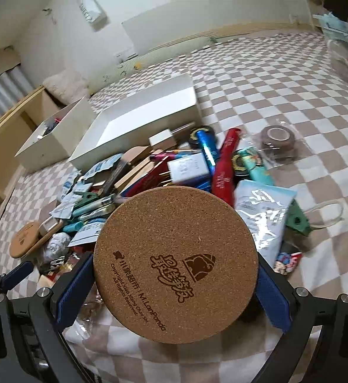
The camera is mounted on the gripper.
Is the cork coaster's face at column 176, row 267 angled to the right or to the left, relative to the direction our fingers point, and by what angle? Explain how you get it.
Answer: Normal (right, down, forward): (-0.12, -0.19, -0.98)
Fingers: (-0.01, -0.20, 0.98)
Result: 8° to the left
